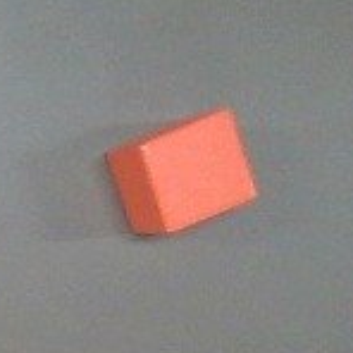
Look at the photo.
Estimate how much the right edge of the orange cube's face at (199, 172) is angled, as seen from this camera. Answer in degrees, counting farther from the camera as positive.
24

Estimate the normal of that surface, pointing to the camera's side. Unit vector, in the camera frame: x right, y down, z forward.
(0.39, 0.07, -0.92)

